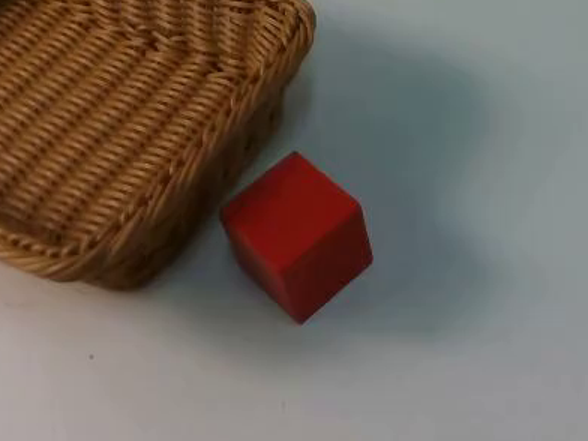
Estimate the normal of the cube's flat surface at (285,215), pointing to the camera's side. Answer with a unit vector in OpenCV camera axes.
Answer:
(-0.19, -0.56, -0.81)
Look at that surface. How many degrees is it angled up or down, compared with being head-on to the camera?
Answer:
35 degrees up.
